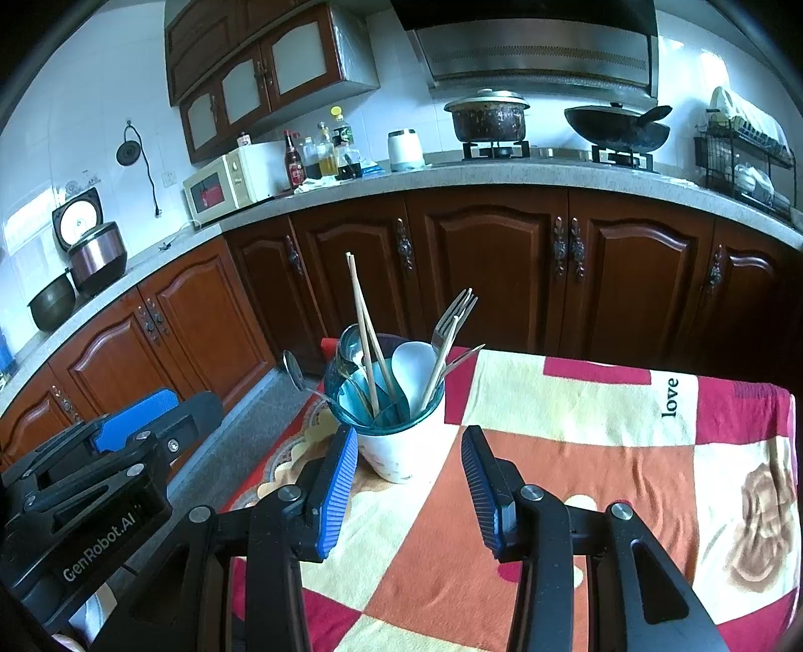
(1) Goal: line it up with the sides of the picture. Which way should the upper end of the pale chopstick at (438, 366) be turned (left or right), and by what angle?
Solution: turn it 21° left
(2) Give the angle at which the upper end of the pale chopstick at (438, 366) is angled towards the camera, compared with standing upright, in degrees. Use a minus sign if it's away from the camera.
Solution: -1
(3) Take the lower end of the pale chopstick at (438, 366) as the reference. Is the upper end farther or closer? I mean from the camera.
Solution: closer
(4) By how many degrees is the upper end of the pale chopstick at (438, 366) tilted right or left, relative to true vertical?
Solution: 24° right
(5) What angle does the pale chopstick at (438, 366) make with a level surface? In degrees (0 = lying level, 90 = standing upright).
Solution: 66°
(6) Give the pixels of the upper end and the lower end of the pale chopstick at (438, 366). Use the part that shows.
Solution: (458, 315) and (419, 416)
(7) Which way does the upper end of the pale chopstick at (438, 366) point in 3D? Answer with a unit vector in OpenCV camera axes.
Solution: x=0.23, y=-0.84, z=-0.49
